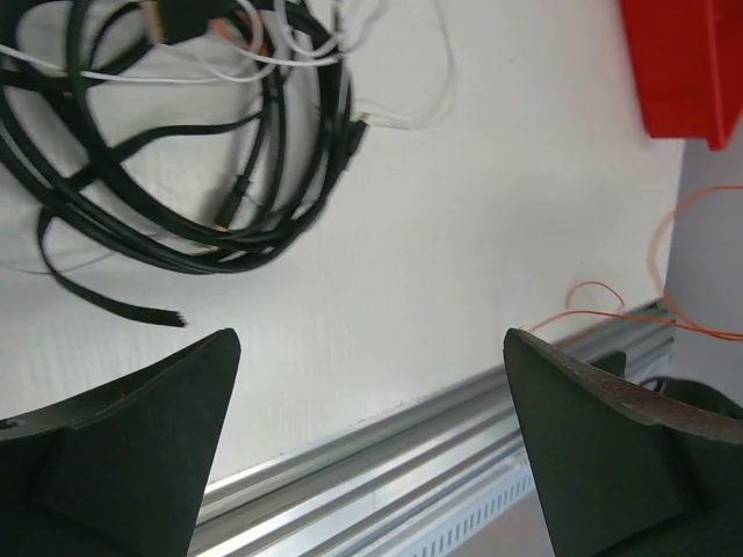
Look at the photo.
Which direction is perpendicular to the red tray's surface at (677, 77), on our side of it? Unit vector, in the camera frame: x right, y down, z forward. (-0.67, 0.71, -0.20)
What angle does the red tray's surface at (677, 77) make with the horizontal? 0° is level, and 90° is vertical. 81°
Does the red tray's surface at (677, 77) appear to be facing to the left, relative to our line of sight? yes
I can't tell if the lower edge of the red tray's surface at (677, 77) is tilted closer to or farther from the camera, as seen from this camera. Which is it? farther
